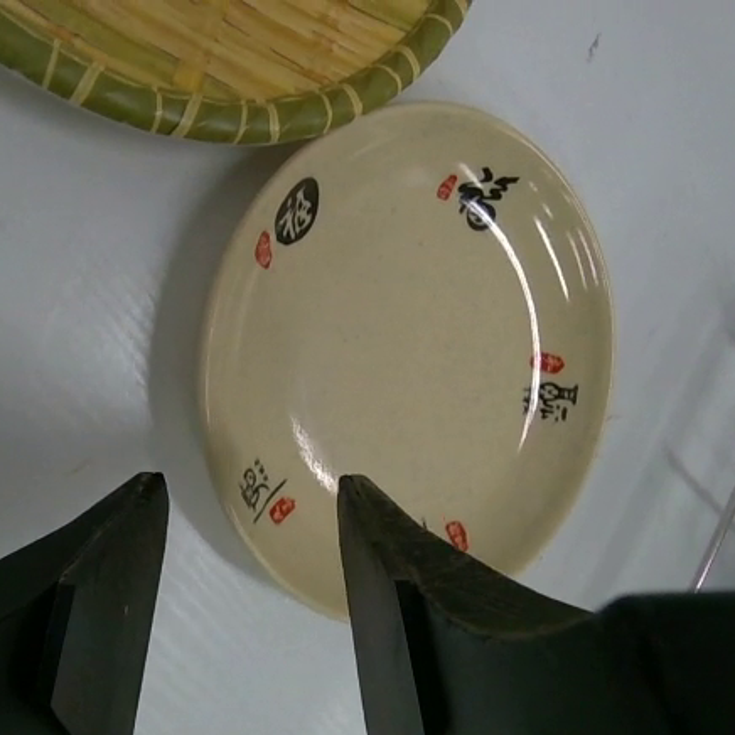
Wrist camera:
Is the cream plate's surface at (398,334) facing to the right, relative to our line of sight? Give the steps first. Normal (right, down, forward): (0.57, 0.08, -0.82)
Result: yes
